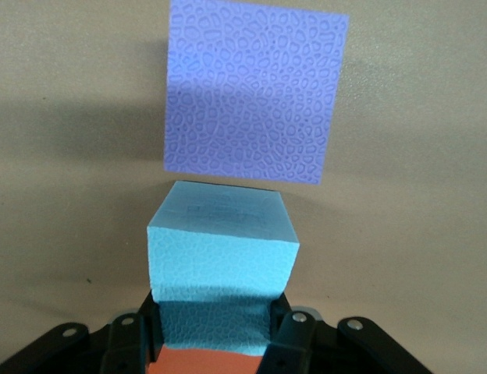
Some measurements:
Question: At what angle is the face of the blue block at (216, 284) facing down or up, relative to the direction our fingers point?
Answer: 15 degrees down.

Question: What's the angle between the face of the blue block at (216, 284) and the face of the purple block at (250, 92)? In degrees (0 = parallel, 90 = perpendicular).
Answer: 5 degrees.

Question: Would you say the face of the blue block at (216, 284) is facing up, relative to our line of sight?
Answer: No.

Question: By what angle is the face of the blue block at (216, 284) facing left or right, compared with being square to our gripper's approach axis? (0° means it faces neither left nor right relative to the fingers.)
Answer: 1 degree right.

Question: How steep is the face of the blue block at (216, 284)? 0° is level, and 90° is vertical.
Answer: 5 degrees.

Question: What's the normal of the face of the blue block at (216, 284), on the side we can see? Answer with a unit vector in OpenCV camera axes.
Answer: x=0.04, y=0.37, z=-0.93

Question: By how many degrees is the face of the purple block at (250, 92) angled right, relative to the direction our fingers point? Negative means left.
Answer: 1

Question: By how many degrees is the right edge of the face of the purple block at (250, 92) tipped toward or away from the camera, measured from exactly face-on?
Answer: 3 degrees away.

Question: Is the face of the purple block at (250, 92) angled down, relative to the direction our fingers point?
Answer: Yes.

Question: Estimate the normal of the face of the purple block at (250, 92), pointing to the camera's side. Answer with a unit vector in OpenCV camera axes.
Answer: x=0.03, y=0.29, z=-0.96

